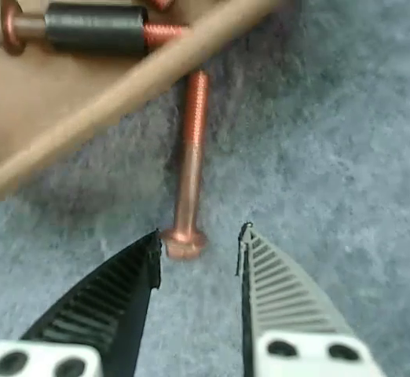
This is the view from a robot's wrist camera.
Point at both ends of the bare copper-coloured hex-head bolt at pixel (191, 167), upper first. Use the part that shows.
(200, 70) and (182, 259)
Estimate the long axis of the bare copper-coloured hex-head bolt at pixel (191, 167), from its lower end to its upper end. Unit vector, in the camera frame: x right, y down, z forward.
x=0.10, y=-0.98, z=-0.19
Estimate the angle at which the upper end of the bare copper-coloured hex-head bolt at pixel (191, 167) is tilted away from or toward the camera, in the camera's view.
toward by 8°
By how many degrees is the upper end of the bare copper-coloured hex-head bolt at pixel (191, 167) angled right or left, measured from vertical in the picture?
right by 6°
